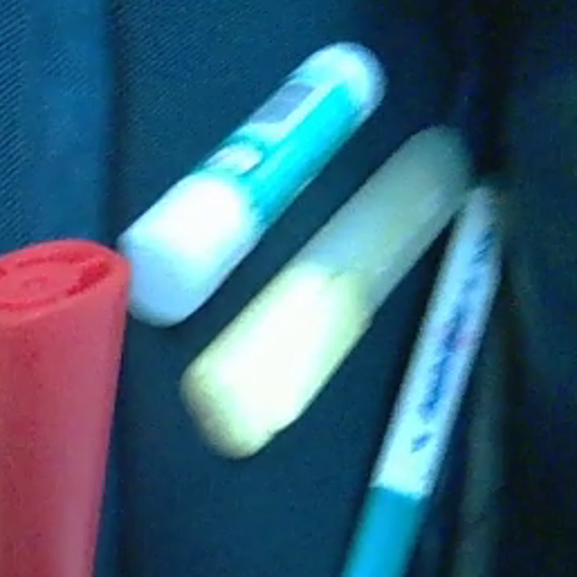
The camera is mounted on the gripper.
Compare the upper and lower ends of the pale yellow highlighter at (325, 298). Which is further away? upper
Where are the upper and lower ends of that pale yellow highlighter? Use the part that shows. (463, 139) and (204, 439)
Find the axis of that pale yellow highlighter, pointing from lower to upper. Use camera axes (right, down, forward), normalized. x=0.43, y=-0.49, z=0.76
